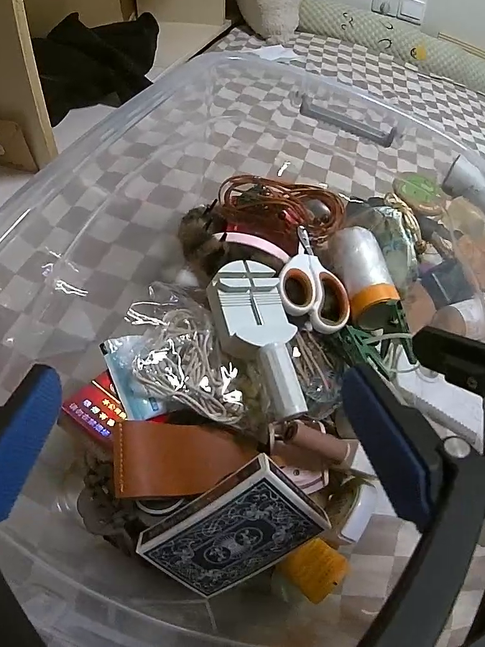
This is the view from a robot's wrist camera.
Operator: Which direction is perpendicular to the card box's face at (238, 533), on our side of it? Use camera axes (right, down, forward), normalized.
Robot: (0.07, 0.14, -0.99)
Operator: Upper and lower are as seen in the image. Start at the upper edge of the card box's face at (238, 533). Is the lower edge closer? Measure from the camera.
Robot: No
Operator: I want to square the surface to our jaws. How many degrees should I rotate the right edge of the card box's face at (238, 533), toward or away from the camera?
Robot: Turn it away from the camera by 3 degrees
